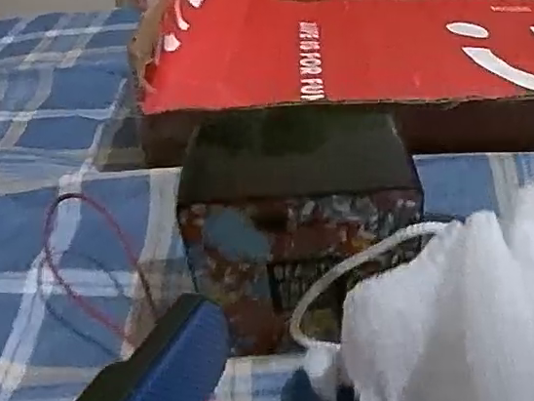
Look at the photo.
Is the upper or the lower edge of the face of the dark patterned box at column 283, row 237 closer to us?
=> Upper
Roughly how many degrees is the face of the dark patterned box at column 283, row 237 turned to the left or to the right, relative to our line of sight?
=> 2 degrees right
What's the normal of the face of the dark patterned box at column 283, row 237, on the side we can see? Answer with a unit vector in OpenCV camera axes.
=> (0.00, 0.60, -0.80)
